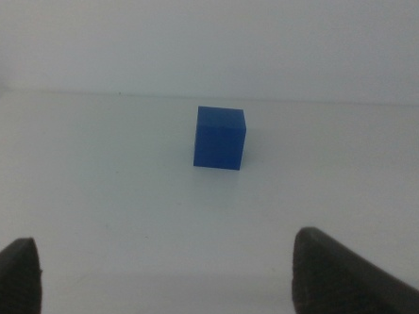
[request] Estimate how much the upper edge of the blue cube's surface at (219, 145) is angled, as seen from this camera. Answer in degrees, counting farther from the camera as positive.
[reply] -36
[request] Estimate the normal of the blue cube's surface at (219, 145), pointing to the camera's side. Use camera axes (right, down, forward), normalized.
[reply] [-0.01, 0.61, -0.79]
